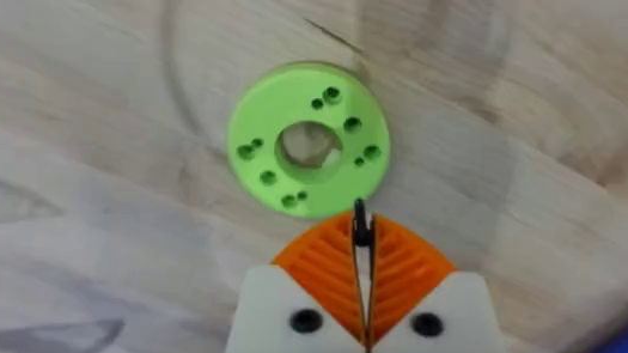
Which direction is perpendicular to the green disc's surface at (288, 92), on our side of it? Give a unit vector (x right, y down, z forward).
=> [-0.06, 0.50, -0.87]
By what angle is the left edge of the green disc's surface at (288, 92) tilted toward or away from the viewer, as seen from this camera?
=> away by 6 degrees
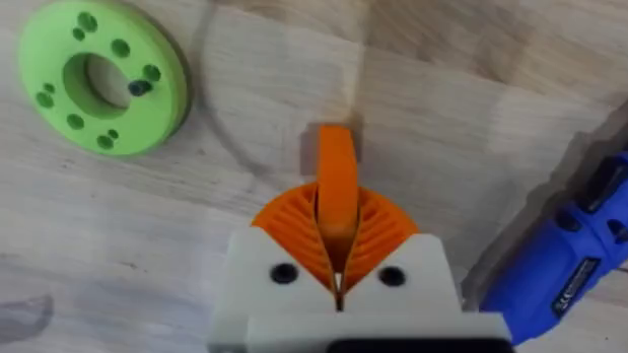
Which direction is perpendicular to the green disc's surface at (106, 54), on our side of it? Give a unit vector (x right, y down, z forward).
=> [-0.08, 0.47, -0.88]
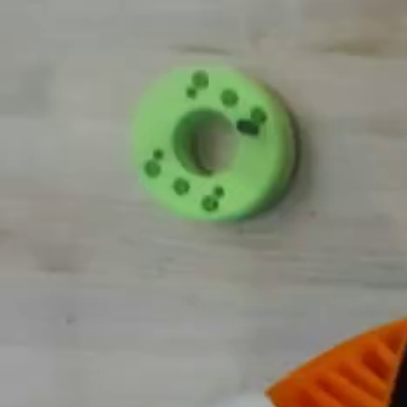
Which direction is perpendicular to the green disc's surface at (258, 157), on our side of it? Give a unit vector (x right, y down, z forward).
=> [-0.50, -0.06, -0.86]
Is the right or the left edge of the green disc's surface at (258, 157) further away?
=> left
